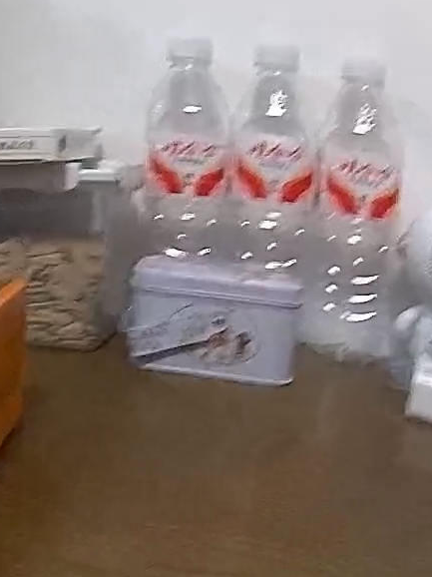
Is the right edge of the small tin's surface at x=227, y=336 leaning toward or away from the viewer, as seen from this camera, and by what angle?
3° away.
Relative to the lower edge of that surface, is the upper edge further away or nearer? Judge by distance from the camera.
Nearer.
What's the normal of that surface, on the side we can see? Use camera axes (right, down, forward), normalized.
x=0.05, y=0.11, z=-0.99
